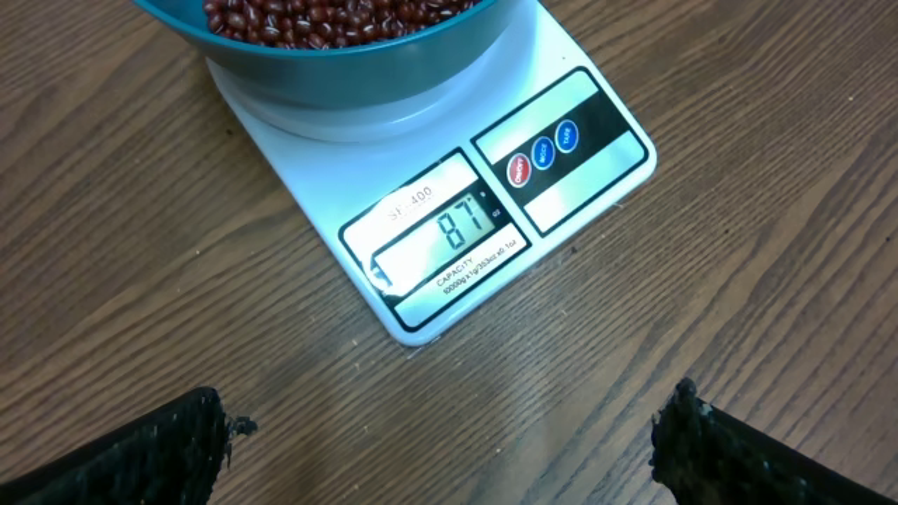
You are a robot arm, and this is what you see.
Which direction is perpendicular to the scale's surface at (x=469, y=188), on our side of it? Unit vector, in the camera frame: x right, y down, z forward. x=0.08, y=-0.13, z=-0.99
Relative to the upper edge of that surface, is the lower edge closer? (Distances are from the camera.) yes
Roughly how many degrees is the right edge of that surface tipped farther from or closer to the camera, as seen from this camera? farther by 7 deg
